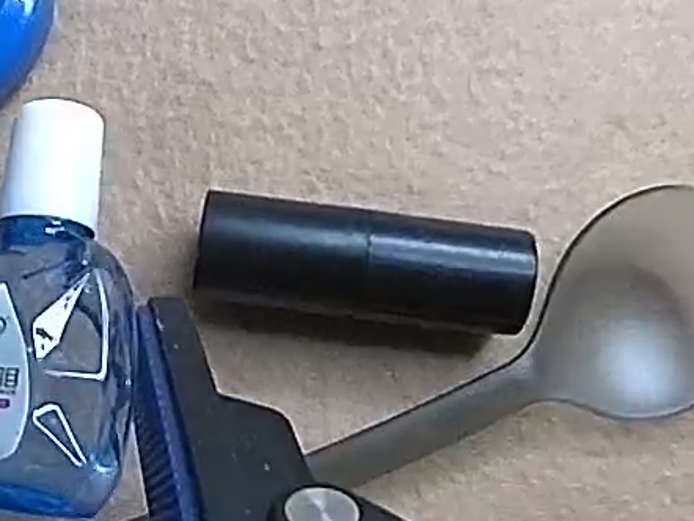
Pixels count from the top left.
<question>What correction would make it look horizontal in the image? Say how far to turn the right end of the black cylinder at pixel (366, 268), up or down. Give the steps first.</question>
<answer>Ends: right (536, 293); left (196, 240)
Result: turn it 9° up</answer>
